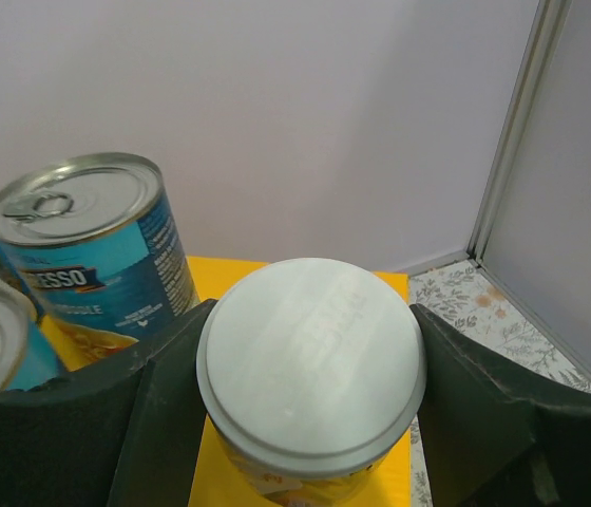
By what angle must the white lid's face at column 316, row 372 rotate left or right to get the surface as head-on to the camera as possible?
Turn it 3 deg left.
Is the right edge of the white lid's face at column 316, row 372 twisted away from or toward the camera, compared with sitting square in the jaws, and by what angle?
2 deg away.
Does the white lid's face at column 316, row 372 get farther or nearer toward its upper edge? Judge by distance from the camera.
Farther.
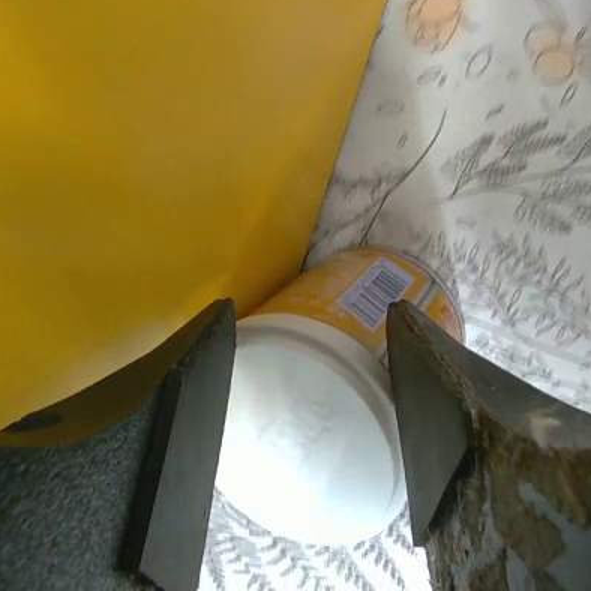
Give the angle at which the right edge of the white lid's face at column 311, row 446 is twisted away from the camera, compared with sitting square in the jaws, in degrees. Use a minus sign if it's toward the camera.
-23
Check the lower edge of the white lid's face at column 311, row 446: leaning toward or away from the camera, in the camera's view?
Away.
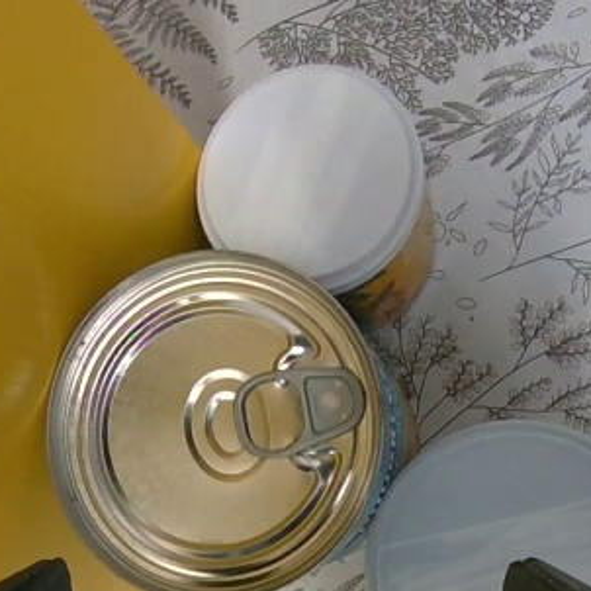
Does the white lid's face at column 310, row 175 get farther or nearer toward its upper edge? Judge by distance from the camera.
Farther.
